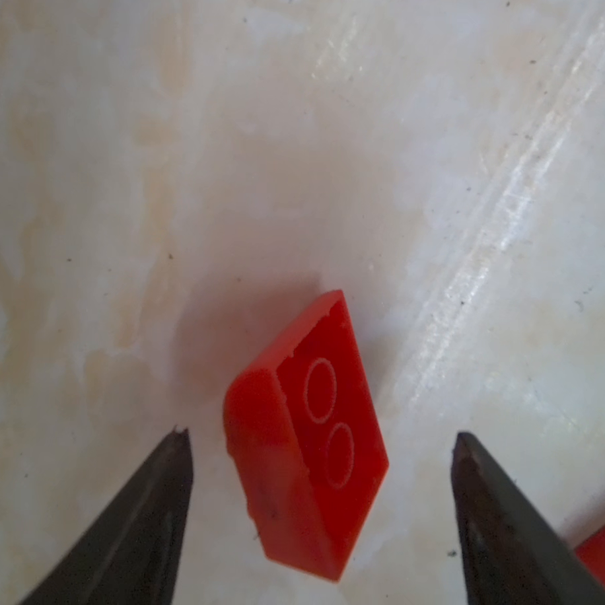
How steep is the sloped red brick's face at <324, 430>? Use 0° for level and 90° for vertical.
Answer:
56°
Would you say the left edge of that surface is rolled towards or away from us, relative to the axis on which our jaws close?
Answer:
towards
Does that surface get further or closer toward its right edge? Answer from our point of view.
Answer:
further
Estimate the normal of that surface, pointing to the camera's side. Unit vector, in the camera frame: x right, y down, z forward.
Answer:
[0.76, -0.04, -0.65]
